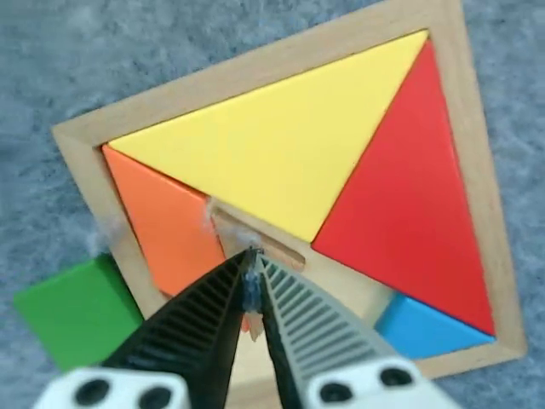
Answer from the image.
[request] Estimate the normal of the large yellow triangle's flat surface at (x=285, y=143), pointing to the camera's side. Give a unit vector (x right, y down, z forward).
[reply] (-0.06, 0.25, -0.97)
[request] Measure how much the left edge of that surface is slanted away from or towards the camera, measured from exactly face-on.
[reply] away from the camera by 1 degree
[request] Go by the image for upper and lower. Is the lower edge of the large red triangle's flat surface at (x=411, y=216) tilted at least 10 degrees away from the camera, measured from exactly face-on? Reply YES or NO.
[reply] YES
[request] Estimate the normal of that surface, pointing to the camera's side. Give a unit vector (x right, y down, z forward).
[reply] (-0.03, 0.28, -0.96)
